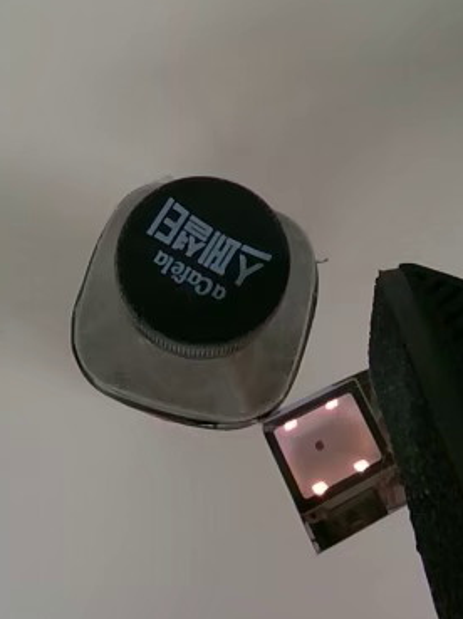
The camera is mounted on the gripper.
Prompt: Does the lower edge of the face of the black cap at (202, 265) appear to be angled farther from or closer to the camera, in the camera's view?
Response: Closer to the camera.

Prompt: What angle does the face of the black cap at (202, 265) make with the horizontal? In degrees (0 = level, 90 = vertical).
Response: 2°.

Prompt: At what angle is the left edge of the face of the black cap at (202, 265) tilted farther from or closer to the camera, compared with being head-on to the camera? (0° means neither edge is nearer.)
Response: 2° closer to the camera.

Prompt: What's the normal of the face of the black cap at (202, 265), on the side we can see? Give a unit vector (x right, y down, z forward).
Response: (0.07, -0.13, -0.99)

